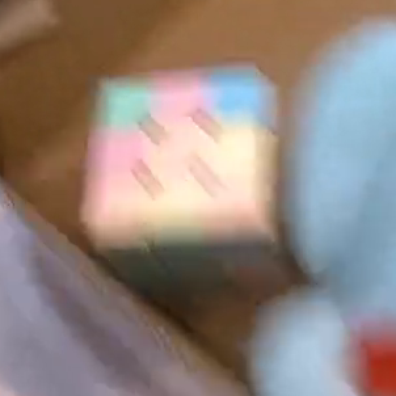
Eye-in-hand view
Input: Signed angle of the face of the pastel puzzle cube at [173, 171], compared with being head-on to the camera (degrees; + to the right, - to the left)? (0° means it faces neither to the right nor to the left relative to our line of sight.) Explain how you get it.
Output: Normal (right, down, forward): (-0.25, -0.45, -0.86)
Result: -18
